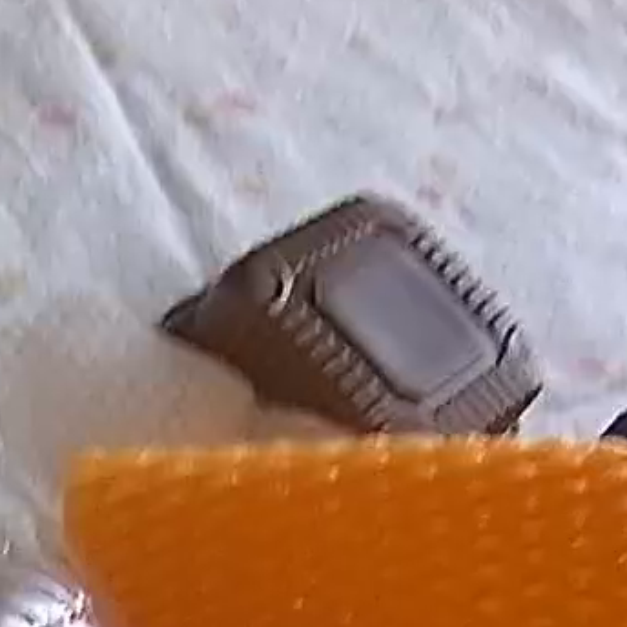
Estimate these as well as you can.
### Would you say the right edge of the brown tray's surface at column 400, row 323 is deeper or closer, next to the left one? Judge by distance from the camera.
deeper

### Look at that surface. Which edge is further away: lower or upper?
upper

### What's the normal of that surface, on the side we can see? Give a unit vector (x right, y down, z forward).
x=0.41, y=-0.56, z=-0.72

